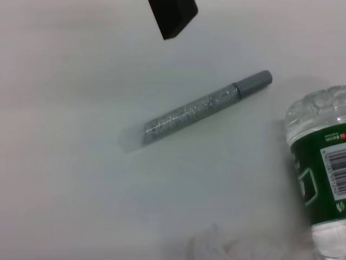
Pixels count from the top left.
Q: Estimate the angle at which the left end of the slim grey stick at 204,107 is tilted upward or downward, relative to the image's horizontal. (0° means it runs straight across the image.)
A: 25 deg down
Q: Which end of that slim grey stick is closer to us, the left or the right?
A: left
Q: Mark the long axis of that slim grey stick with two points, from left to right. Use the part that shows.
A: 140,137 and 271,75
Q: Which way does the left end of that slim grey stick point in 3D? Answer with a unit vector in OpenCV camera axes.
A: [-0.88, 0.42, -0.21]
